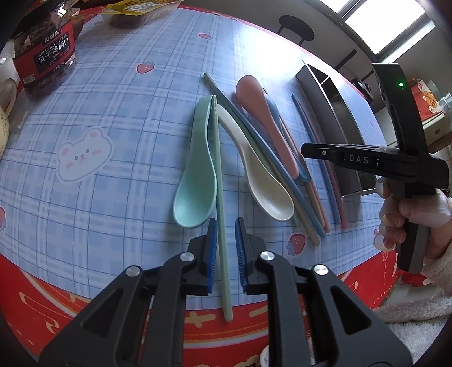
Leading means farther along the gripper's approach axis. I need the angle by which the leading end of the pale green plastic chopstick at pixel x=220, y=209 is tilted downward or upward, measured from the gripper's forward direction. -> Up by 64 degrees
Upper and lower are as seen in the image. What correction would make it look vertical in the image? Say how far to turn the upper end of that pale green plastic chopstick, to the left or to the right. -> Turn it right by 4 degrees
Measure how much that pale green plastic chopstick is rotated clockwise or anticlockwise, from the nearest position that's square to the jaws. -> Anticlockwise by 4 degrees
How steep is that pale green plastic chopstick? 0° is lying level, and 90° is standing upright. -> 6 degrees
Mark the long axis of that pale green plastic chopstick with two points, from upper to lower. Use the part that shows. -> x=214, y=95 and x=228, y=321
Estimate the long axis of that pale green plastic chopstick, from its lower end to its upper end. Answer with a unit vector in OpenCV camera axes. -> [-0.06, -0.98, 0.18]
